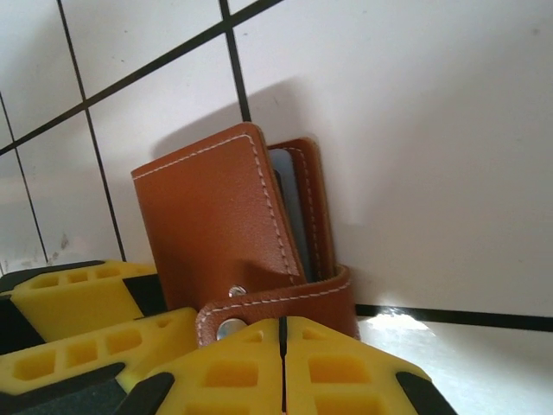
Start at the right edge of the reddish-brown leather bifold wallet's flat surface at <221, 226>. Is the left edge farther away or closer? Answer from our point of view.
Farther away
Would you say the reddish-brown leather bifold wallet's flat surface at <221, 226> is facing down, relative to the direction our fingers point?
No
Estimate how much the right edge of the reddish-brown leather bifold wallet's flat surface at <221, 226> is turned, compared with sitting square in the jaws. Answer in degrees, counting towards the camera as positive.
35
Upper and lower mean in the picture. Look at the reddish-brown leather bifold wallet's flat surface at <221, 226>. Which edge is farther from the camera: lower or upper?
Lower
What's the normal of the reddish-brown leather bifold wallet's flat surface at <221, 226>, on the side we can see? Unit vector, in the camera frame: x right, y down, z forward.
[-0.58, 0.21, -0.79]
